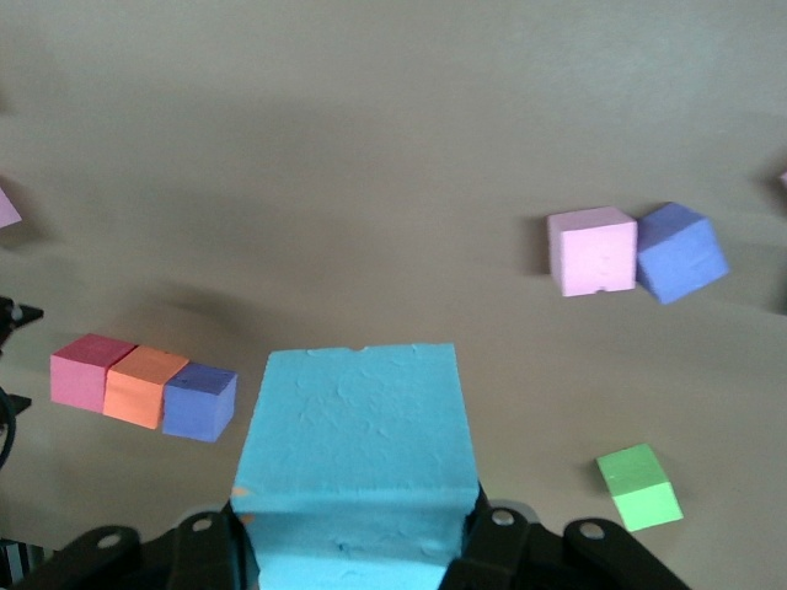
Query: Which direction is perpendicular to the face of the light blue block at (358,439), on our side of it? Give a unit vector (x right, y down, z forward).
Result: x=-0.01, y=-0.84, z=-0.54
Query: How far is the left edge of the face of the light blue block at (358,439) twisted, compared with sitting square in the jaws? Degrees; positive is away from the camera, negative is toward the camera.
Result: 0
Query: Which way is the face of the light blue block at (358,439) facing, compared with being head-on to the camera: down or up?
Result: Up.
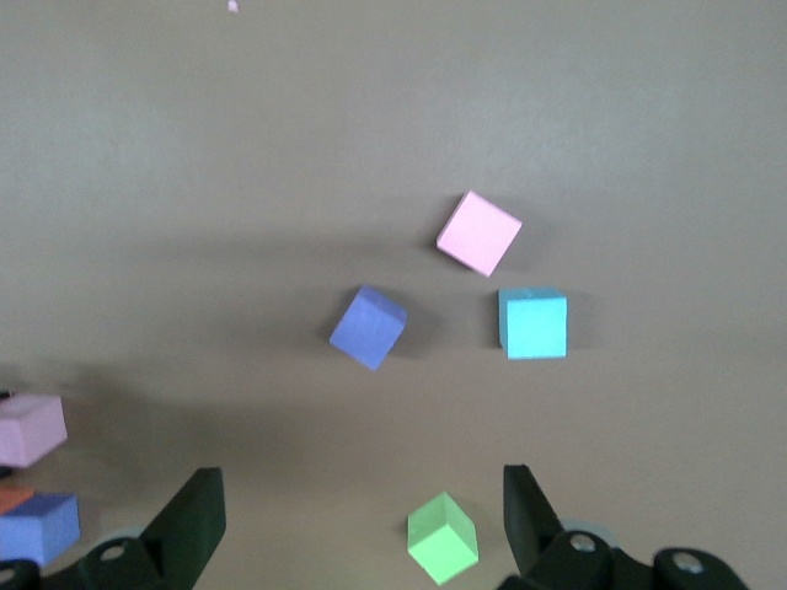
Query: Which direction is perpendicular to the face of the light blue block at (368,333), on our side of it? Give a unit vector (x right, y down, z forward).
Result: x=-0.03, y=0.21, z=-0.98
